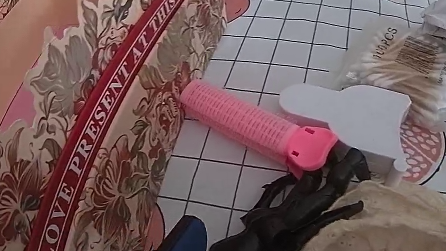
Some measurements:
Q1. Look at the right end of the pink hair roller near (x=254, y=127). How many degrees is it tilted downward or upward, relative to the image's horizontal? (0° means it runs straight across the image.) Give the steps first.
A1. Ends: right (x=327, y=163); left (x=183, y=90)
Result: 27° downward

